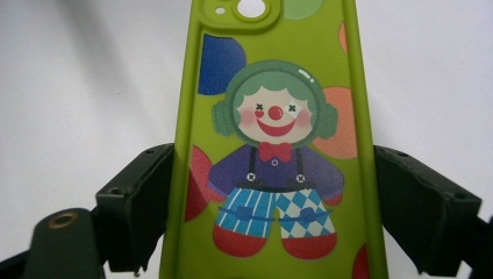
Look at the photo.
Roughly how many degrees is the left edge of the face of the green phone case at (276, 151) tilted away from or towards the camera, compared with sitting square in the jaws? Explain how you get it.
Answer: Normal (right, down, forward): x=-0.02, y=-0.28, z=-0.96
Line between the fingertips: x=1.00, y=0.01, z=0.01
Result: away by 1 deg
